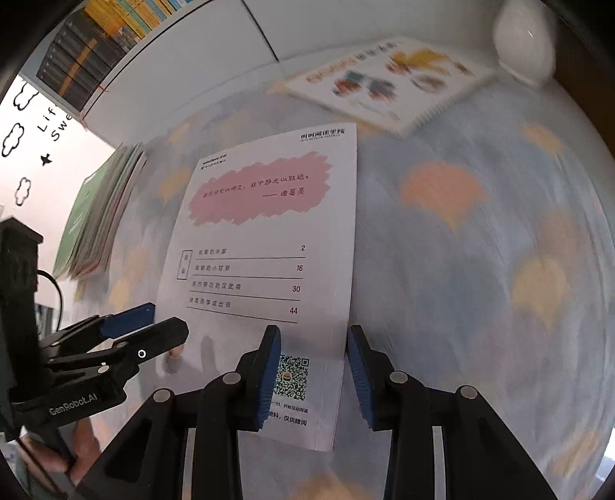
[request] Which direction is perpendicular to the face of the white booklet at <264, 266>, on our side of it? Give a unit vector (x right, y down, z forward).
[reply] [-0.32, -0.37, -0.87]
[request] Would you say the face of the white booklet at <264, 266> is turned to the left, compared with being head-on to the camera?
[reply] yes
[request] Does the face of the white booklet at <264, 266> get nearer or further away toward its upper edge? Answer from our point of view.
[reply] further away
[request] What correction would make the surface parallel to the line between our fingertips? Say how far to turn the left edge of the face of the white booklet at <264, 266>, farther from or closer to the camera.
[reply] turn it 18 degrees closer to the camera
